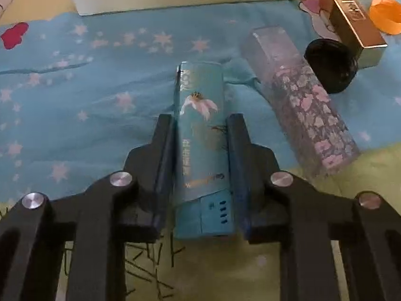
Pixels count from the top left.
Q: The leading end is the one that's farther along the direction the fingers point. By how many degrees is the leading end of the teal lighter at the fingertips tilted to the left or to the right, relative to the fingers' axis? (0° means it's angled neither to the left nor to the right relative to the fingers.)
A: 2 degrees to the left
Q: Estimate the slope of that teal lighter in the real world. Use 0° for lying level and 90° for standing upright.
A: 5 degrees
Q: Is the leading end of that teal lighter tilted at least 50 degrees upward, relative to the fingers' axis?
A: no
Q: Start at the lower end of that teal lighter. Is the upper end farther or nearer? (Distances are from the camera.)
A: farther
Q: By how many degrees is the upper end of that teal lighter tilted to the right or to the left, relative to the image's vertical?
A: 2 degrees to the left
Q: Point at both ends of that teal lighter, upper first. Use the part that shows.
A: (199, 61) and (204, 238)
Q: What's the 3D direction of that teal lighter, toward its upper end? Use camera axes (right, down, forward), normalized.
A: [-0.03, -0.95, 0.32]
